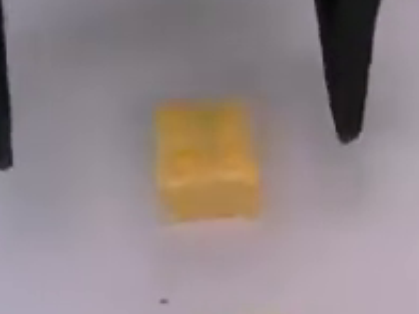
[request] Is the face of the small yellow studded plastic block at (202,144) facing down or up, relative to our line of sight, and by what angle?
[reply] up by 47 degrees
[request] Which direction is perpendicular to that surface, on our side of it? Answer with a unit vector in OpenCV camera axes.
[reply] x=-0.05, y=-0.72, z=-0.70
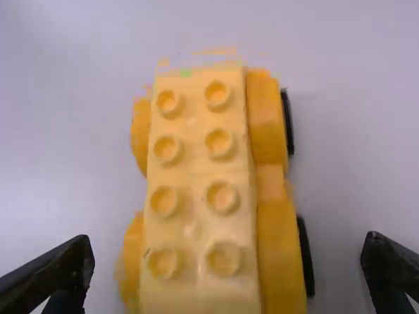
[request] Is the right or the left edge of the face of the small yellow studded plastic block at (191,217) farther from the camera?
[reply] left
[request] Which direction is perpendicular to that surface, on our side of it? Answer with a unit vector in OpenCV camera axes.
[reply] x=-0.23, y=-0.26, z=-0.94
